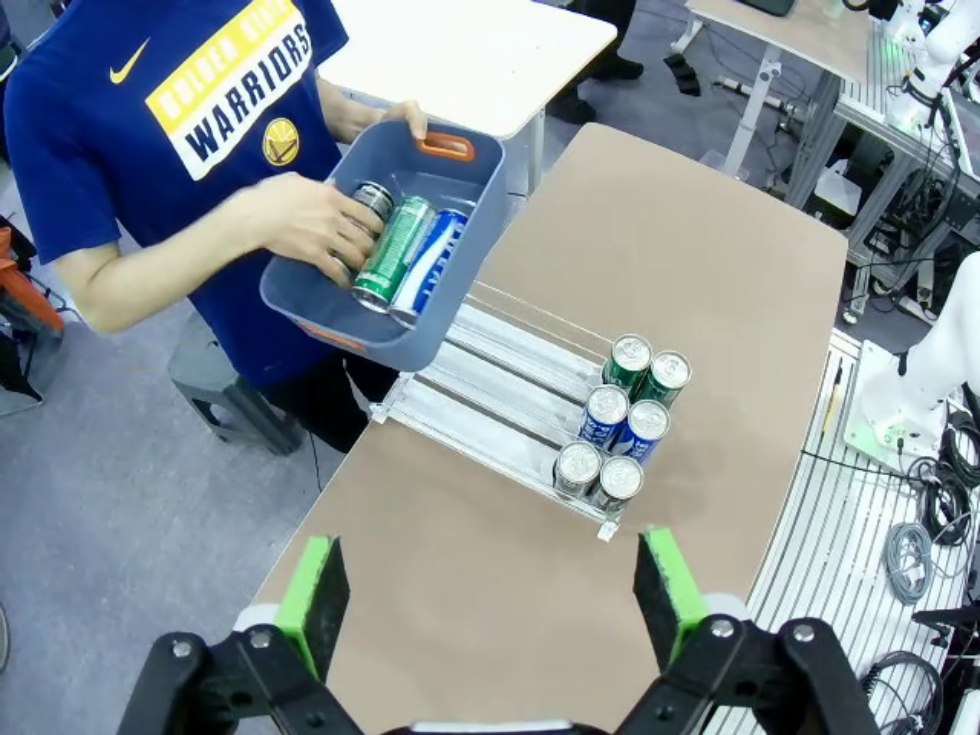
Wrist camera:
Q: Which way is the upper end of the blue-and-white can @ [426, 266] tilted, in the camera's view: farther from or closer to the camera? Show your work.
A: Ends: upper [456, 210]; lower [397, 323]
Axis, lower to upper (right, down, forward): (0.36, -0.86, 0.36)
Result: farther from the camera
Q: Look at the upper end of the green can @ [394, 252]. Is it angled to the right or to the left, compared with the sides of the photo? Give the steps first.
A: Ends: upper [423, 198]; lower [365, 306]
Result: to the right
